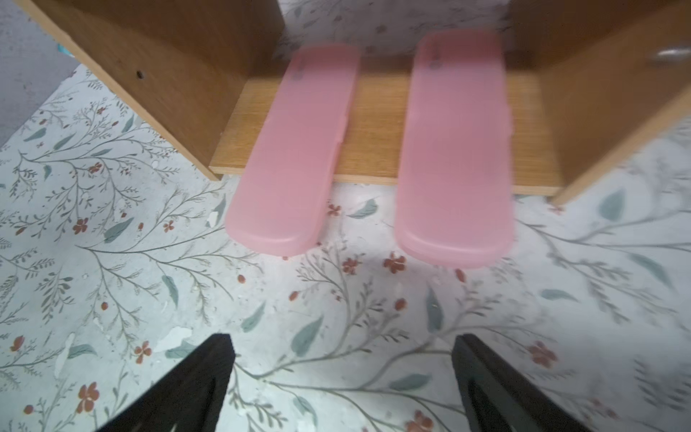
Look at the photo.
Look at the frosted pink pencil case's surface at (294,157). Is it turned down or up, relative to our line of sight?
up

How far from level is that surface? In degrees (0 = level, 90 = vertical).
2 deg

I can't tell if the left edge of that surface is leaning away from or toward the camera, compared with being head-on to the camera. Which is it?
away from the camera

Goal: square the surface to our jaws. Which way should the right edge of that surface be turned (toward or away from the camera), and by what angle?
turn it 7 deg away from the camera

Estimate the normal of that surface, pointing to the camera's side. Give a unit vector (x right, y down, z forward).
x=-0.10, y=-0.43, z=-0.90

